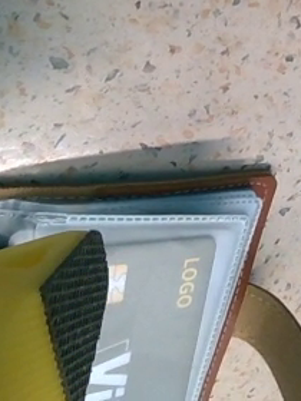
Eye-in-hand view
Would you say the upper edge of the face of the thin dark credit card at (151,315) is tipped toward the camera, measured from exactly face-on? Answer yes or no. yes
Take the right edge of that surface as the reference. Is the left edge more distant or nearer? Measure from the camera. nearer
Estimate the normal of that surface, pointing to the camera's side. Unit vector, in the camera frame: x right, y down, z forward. [0.30, 0.53, -0.79]
